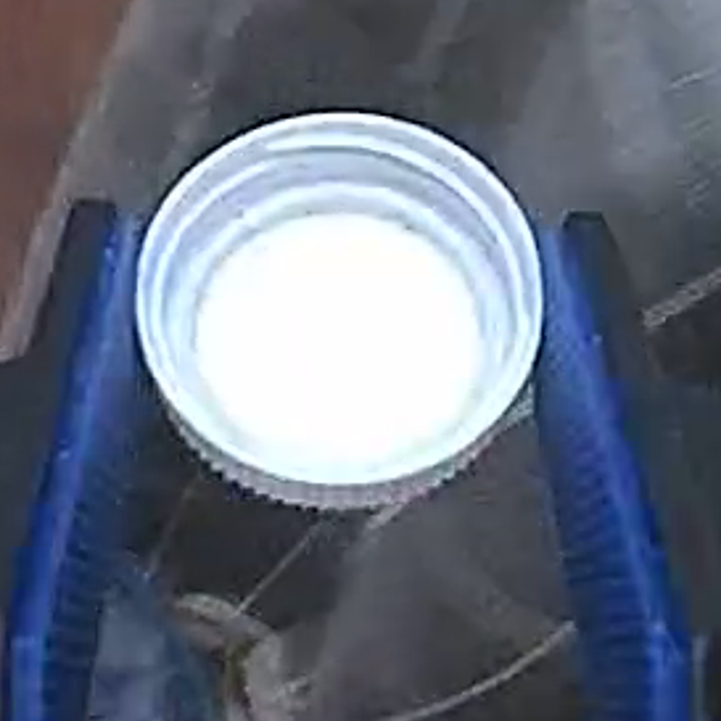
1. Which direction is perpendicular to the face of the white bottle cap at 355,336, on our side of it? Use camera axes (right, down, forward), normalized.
x=0.00, y=-0.28, z=-0.96
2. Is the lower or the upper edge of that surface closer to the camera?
the lower edge
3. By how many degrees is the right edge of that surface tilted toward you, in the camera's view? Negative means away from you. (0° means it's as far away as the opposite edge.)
0
